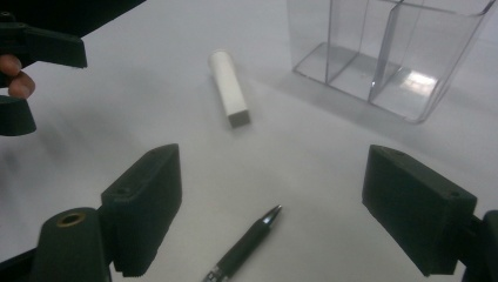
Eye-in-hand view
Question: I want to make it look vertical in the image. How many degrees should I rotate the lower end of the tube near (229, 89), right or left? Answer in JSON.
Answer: {"turn": "left", "degrees": 18}

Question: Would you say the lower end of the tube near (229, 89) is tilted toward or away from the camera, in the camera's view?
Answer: Toward

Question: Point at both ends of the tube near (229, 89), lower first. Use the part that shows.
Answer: (241, 126) and (216, 50)

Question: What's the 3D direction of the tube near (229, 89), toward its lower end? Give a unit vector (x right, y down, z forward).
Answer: x=0.26, y=0.77, z=-0.58

